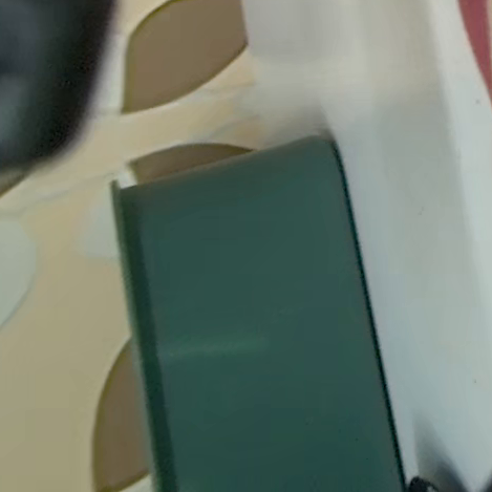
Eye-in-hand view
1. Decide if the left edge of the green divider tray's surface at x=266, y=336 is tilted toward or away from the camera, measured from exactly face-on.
Toward the camera.
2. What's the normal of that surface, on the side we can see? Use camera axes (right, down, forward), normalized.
[0.19, 0.02, -0.98]
